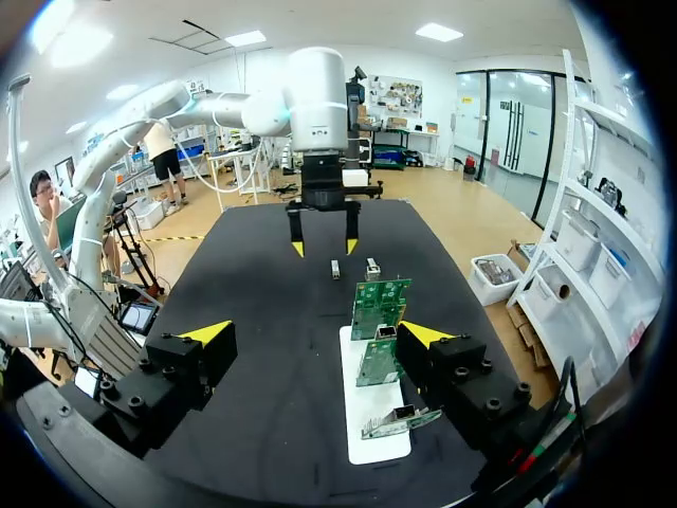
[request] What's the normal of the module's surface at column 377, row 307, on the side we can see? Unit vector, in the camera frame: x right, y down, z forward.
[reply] x=0.12, y=0.58, z=-0.81
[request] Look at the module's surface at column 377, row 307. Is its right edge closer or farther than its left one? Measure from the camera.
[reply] farther
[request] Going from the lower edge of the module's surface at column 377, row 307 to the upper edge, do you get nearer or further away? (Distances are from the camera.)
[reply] nearer
